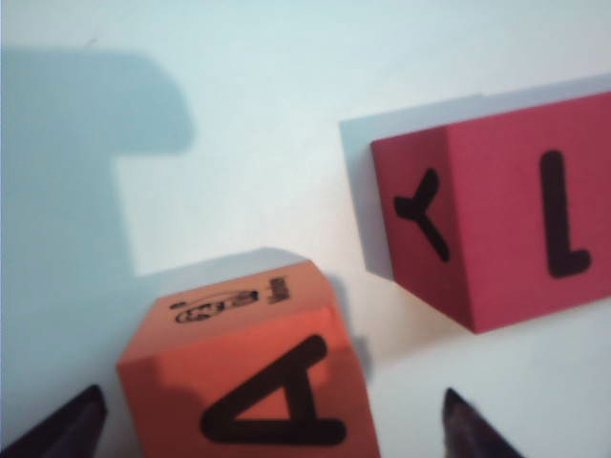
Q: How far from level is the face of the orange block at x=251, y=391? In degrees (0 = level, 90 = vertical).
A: 3°
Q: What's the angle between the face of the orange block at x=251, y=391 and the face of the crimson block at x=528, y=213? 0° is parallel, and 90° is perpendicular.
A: 3°
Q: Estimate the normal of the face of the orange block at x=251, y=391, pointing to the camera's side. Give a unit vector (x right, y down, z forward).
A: x=0.16, y=0.07, z=-0.98
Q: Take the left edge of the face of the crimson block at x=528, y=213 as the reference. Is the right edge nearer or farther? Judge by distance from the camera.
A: farther
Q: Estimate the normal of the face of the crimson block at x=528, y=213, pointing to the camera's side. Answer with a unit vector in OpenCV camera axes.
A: x=0.14, y=0.11, z=-0.98
